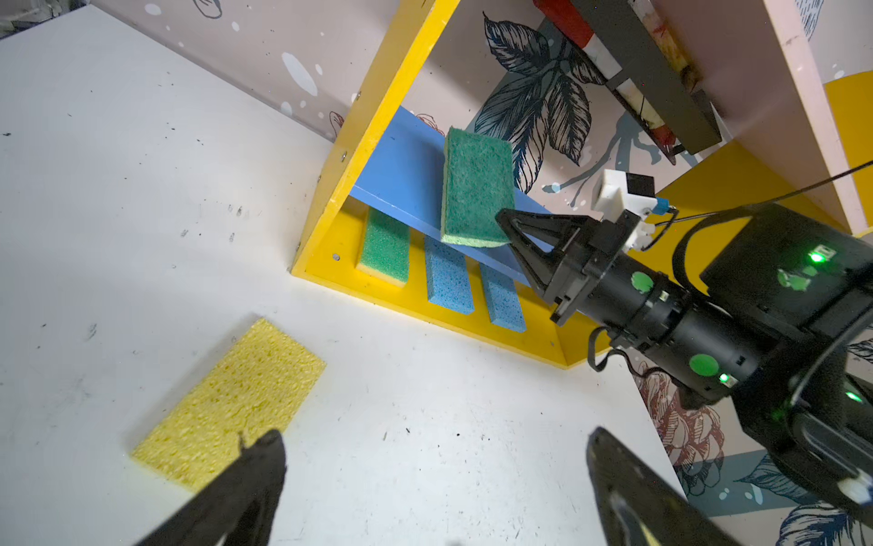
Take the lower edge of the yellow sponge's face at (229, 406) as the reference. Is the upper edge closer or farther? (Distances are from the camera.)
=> Farther
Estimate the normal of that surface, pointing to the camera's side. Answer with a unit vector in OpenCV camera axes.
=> x=0.60, y=-0.53, z=-0.60
